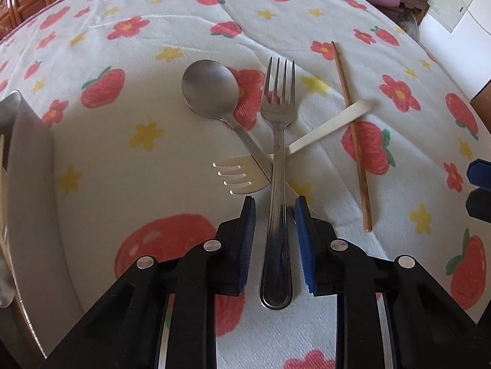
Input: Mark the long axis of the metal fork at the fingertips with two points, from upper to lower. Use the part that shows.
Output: <280, 57> and <275, 309>
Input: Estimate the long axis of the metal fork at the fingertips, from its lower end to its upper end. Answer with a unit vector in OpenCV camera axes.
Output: x=0.09, y=-0.93, z=0.36
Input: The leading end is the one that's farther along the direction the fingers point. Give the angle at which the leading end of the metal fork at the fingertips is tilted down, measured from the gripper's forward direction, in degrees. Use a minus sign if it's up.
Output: -43
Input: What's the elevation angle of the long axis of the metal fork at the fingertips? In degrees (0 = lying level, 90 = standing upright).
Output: 1°
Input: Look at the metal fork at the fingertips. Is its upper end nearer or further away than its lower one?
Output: Further away
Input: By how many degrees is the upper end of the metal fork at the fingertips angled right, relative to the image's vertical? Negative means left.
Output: 1
